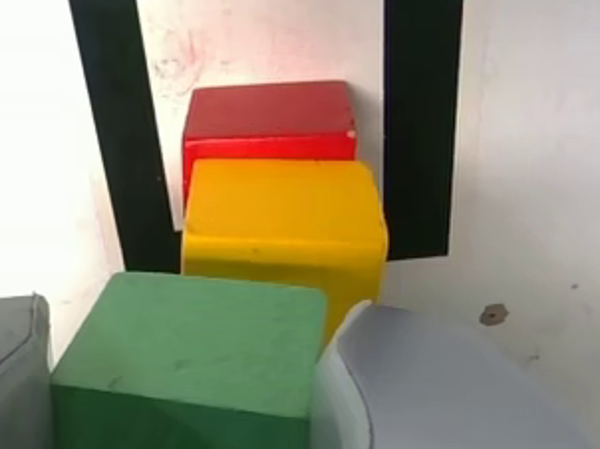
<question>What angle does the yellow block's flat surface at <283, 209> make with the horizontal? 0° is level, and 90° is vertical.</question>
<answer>88 deg</answer>
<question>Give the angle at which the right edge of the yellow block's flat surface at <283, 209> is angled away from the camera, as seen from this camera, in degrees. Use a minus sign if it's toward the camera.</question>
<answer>7</answer>
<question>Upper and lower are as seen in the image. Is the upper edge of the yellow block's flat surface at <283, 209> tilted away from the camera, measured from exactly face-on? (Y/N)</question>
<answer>Y</answer>
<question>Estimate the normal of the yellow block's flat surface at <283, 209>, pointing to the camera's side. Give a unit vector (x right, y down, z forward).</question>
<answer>(0.07, -0.88, -0.48)</answer>
